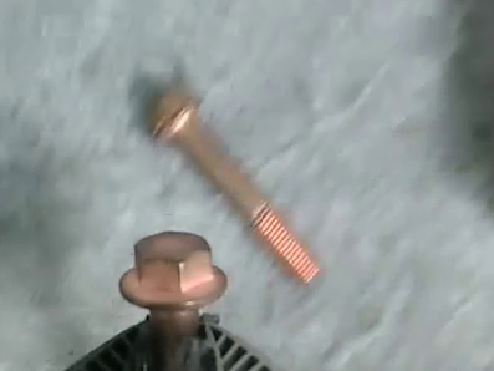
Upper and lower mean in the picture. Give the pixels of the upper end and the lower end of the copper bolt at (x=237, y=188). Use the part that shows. (x=160, y=97) and (x=314, y=277)
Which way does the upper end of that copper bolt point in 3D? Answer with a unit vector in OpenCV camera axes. x=-0.65, y=-0.76, z=-0.04
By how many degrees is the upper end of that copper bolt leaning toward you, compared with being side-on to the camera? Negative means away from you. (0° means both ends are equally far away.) 2
